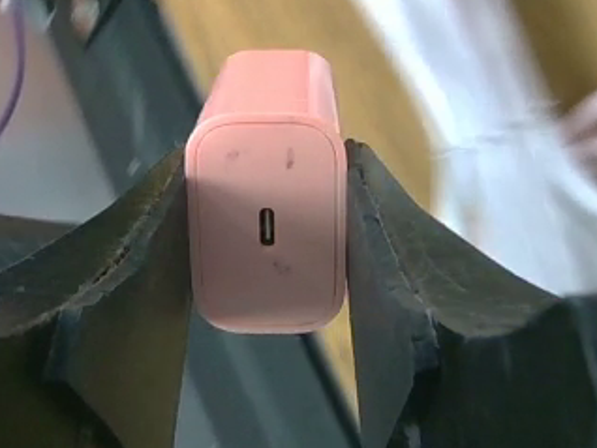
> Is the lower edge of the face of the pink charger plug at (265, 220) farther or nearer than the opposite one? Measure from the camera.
Farther
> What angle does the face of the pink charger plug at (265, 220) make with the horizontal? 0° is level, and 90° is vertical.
47°
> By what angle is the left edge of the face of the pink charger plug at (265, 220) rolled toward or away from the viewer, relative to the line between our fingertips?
1° away
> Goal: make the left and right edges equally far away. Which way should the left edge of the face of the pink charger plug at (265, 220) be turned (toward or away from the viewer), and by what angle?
Turn it 4° toward the viewer
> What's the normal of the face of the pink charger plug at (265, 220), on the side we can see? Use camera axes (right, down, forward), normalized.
(-0.02, 0.42, -0.91)
